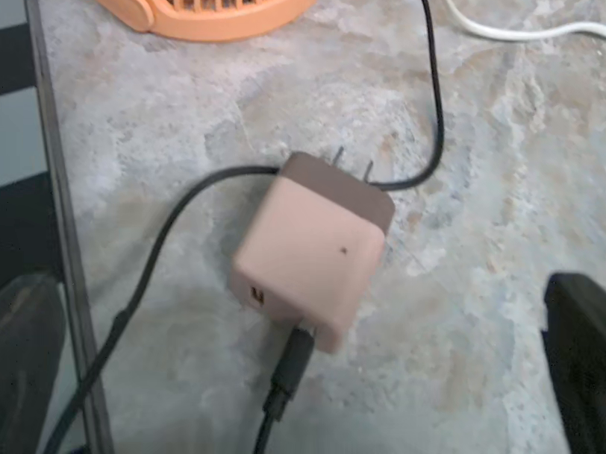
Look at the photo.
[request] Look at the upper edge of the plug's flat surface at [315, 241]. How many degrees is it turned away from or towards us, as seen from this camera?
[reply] Away by 22°
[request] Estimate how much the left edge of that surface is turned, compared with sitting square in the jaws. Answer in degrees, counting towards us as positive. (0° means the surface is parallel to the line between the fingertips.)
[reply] 0
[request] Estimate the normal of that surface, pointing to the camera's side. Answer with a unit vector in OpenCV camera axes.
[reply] x=0.00, y=-0.39, z=-0.92
